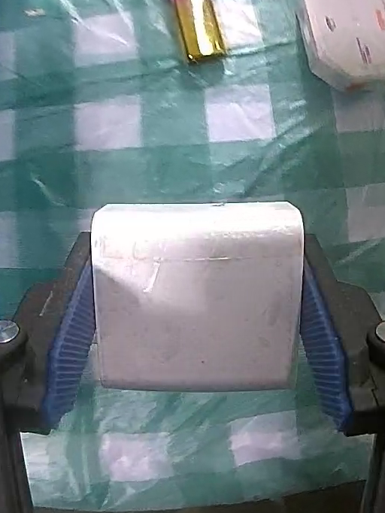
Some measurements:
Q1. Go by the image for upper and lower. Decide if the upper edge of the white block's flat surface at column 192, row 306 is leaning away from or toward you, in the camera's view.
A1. toward me

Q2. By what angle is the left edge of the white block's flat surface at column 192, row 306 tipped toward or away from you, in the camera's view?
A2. 0 deg

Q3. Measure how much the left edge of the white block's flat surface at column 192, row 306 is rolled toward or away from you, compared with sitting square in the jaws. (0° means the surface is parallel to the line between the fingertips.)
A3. away from me by 1 deg

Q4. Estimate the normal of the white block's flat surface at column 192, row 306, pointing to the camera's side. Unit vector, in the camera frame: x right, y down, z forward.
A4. [0.00, 0.21, -0.98]

